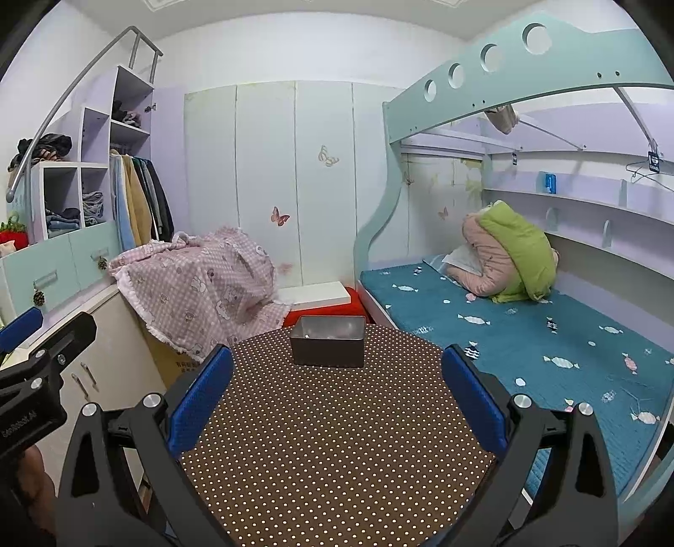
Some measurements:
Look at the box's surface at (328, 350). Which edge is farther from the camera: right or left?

Left.

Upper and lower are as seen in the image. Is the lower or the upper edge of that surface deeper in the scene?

Lower.

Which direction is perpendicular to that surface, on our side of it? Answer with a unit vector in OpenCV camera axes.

(-0.13, 0.33, -0.94)

